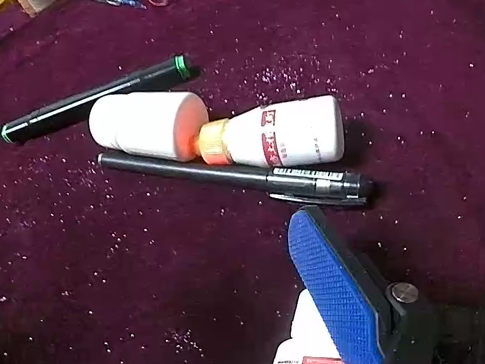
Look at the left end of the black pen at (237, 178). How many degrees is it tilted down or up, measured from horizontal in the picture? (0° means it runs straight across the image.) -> Up by 8°.
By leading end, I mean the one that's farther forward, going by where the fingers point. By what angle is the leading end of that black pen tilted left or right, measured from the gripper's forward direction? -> Left by 52°.
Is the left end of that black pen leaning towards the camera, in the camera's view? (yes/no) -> No.
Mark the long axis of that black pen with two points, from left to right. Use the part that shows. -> (97, 156) and (376, 195)
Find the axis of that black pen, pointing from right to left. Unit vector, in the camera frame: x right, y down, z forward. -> x=-0.92, y=-0.14, z=0.38
